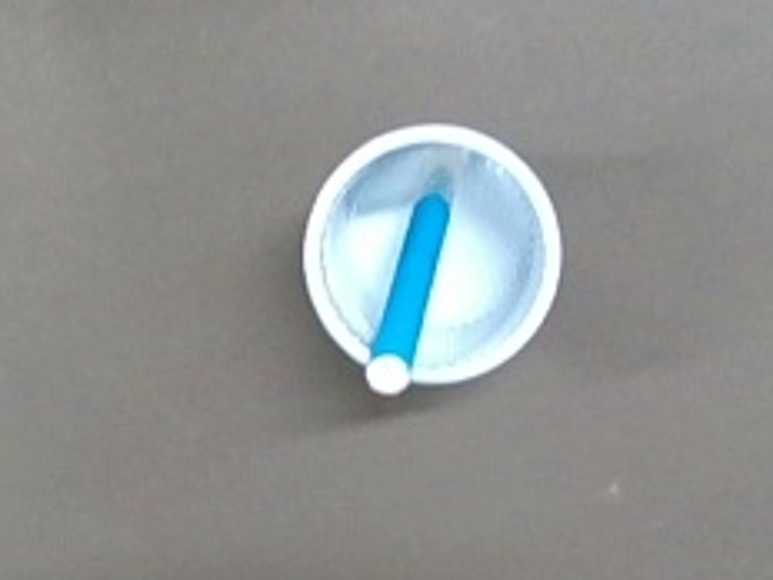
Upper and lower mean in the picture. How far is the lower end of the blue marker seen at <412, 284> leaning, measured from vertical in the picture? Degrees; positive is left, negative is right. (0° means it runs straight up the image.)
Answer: 16
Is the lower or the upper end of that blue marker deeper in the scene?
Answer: the upper end
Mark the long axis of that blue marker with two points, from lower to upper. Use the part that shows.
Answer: <381, 394> and <443, 172>
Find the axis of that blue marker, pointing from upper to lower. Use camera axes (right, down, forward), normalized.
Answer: x=-0.19, y=0.64, z=-0.74
